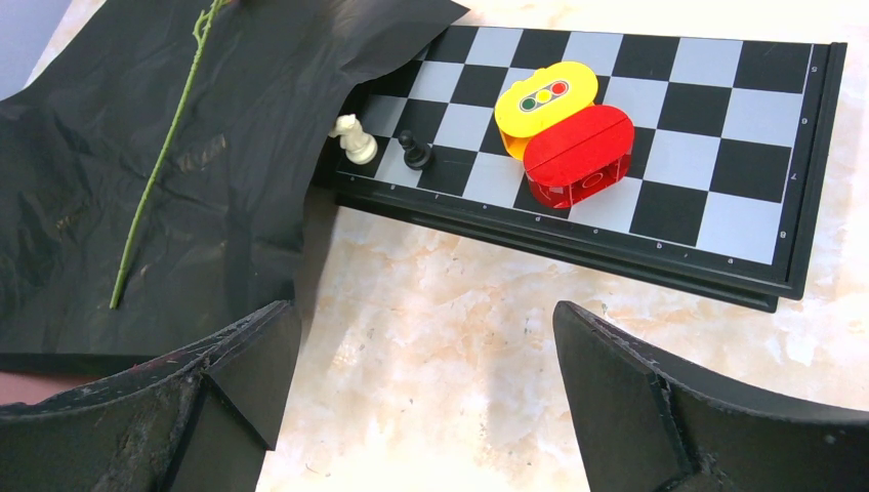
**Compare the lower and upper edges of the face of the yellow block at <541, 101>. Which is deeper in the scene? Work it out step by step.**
Normal (right, down, forward): [-0.30, -0.33, -0.90]
Result: Upper.

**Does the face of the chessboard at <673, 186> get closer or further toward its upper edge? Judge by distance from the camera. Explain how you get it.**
Normal (right, down, forward): [-0.31, -0.31, -0.90]
Result: Further.

